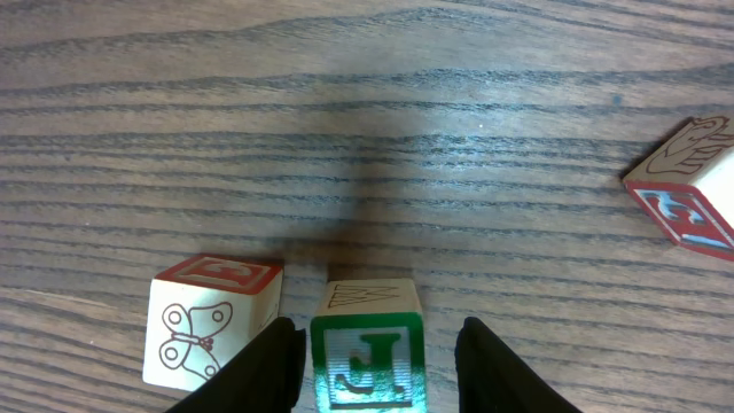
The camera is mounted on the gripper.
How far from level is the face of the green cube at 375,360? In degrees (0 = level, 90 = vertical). 3 degrees
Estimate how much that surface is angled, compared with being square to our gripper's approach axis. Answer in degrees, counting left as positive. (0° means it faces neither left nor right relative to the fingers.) 2
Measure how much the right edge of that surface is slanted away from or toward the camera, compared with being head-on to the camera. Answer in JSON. {"direction": "none", "degrees": 0}
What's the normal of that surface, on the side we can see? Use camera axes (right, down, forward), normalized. [-0.03, 0.05, -1.00]
